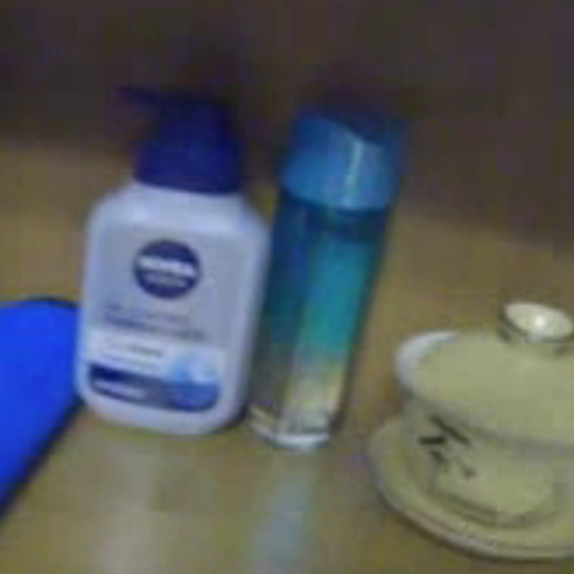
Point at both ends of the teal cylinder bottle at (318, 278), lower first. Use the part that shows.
(287, 446) and (348, 112)
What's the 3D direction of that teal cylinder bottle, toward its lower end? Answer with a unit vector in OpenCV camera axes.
x=-0.13, y=0.90, z=0.42
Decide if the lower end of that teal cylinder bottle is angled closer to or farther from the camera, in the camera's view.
farther
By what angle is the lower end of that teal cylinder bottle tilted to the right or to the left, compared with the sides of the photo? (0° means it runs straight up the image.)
left by 10°
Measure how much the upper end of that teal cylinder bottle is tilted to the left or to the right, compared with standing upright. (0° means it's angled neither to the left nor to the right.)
left by 1°
